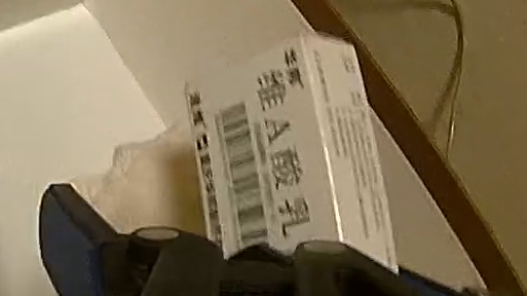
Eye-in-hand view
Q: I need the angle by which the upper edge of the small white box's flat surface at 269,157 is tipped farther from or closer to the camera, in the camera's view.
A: 0 deg.
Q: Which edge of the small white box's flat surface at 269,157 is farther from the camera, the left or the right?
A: The left edge.
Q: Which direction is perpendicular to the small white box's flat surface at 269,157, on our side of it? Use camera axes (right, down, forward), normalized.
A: [-0.64, -0.01, -0.77]
